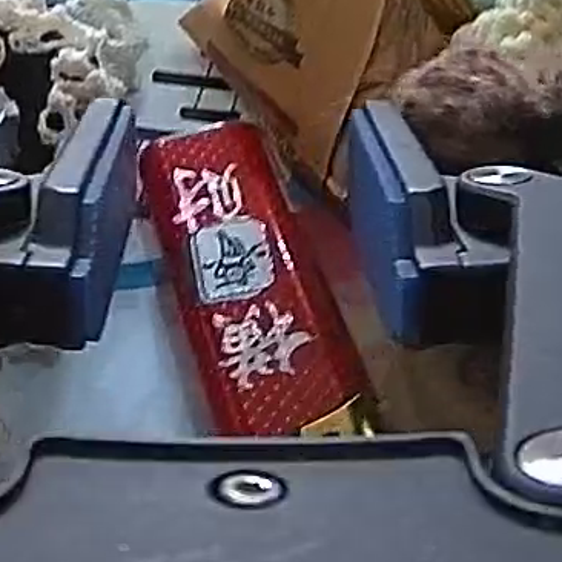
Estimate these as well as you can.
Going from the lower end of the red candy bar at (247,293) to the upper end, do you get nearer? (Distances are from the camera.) no
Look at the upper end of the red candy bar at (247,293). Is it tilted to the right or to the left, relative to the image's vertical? left
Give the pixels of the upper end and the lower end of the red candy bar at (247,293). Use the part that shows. (193,128) and (303,456)
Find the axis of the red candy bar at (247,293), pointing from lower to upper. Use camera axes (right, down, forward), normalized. (-0.27, -0.77, 0.58)
